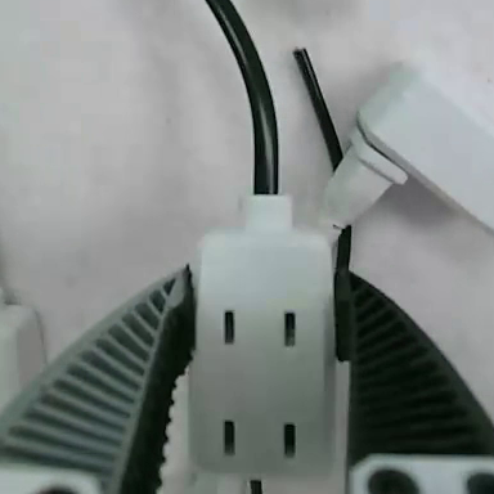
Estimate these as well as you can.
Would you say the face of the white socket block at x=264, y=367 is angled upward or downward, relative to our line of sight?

Down.

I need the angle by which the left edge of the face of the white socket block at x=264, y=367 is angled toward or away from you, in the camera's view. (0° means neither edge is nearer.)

6° away.

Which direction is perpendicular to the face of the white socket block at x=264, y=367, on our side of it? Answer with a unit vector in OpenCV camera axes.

(-0.12, 0.15, -0.98)

